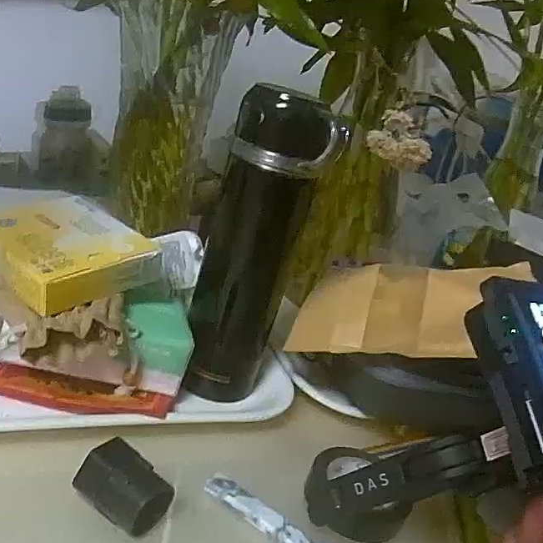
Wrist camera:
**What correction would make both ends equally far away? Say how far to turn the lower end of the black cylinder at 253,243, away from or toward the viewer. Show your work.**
Ends: lower 211,399; upper 291,89
Axis, upper to lower (right, down, forward): [-0.27, 0.88, 0.39]
Result: turn it toward the viewer by 23°

